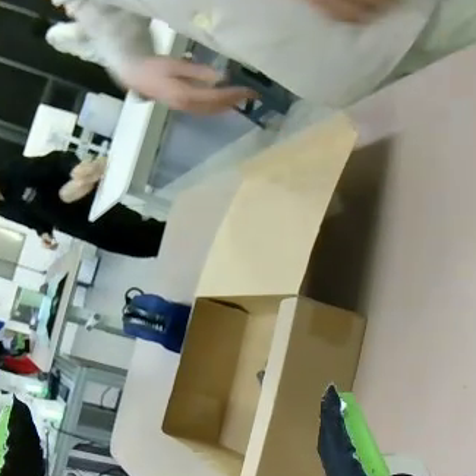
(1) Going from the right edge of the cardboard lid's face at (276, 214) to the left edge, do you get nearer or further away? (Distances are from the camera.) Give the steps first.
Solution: Normal (right, down, forward): [-0.81, -0.44, -0.38]
Result: Further away.
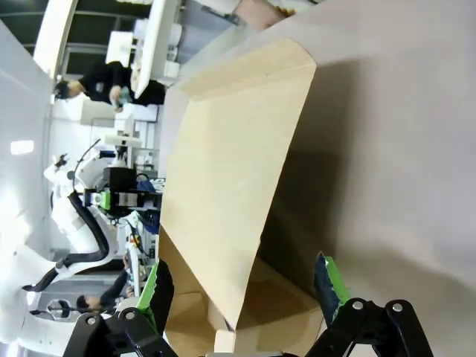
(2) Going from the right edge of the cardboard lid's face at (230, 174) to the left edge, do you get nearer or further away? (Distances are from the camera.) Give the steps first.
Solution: Normal (right, down, forward): [-0.84, -0.21, -0.49]
Result: Further away.
